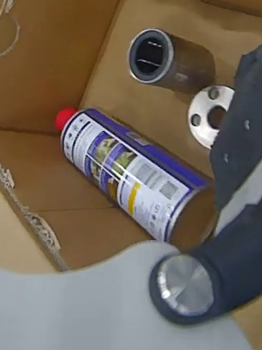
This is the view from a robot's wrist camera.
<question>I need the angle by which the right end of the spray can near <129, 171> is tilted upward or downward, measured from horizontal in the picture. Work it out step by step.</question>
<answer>Ends: right <210, 233>; left <57, 115>
Result: 38° down</answer>
